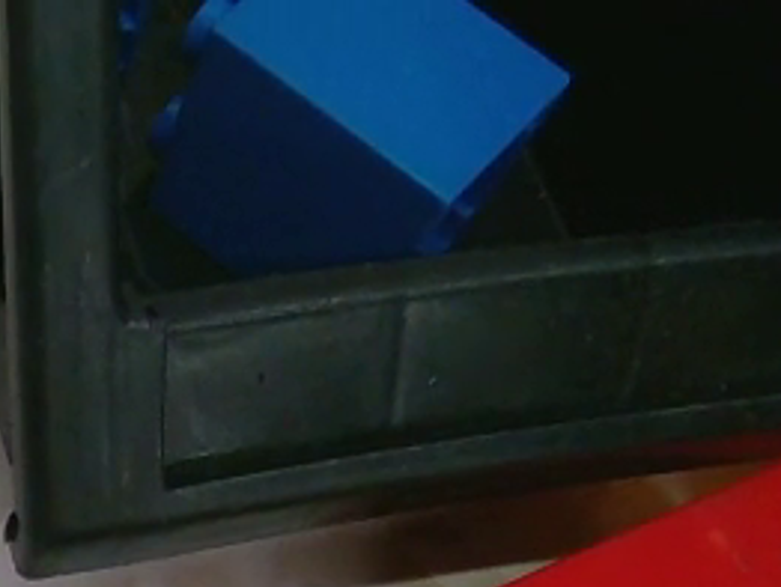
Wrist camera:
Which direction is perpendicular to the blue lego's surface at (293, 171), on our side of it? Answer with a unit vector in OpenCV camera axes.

x=-0.46, y=0.52, z=-0.72

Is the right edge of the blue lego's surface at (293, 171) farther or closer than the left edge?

closer

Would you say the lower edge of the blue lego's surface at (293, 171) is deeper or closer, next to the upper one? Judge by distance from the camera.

deeper

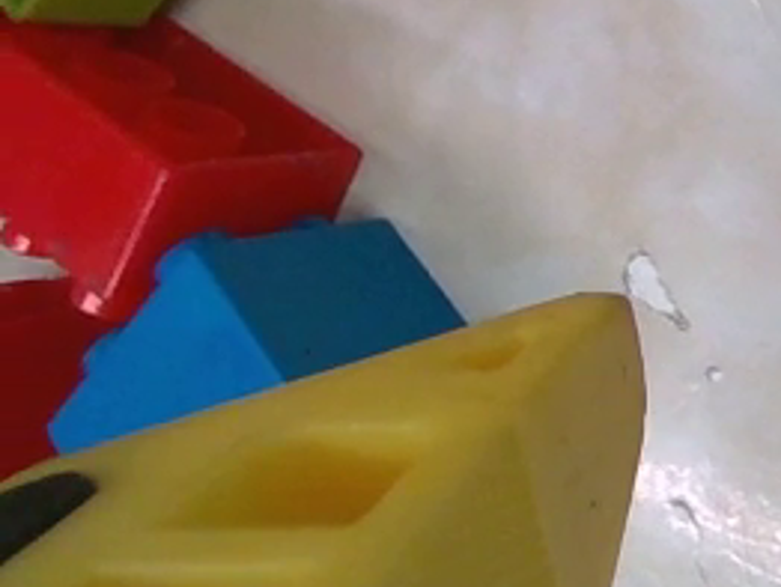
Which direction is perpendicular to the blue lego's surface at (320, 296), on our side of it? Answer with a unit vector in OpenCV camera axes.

x=0.46, y=-0.70, z=-0.55

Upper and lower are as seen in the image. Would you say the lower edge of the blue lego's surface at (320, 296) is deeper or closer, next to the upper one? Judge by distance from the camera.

closer

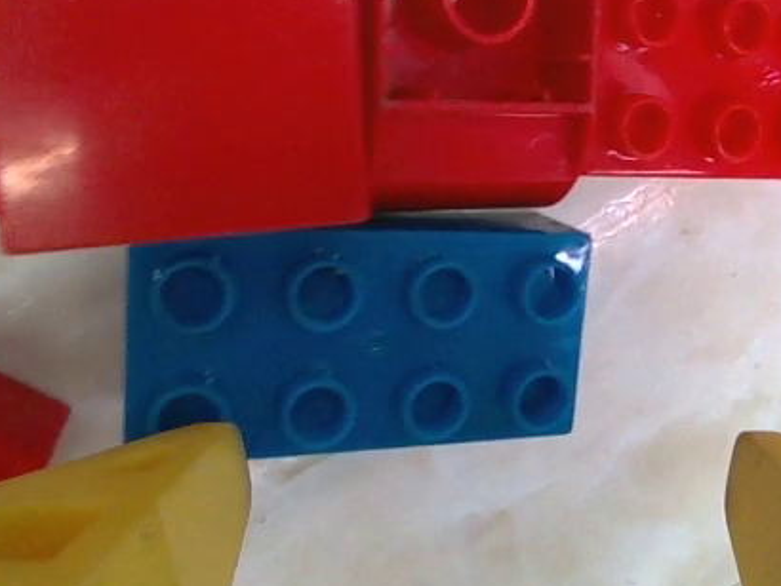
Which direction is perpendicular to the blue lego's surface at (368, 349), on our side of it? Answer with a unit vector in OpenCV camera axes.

x=0.24, y=0.24, z=-0.94

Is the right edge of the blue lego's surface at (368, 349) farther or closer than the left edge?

farther

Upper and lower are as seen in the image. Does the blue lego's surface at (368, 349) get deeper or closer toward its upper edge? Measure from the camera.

closer

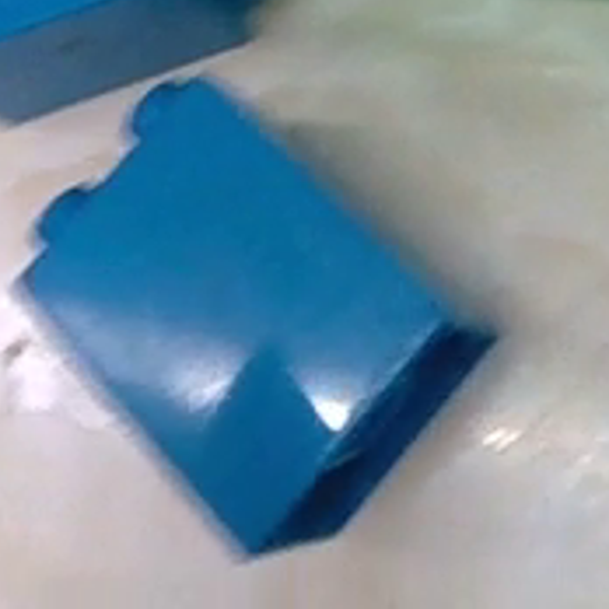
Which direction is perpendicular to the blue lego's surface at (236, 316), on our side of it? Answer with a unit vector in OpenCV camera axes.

x=-0.25, y=-0.06, z=-0.97

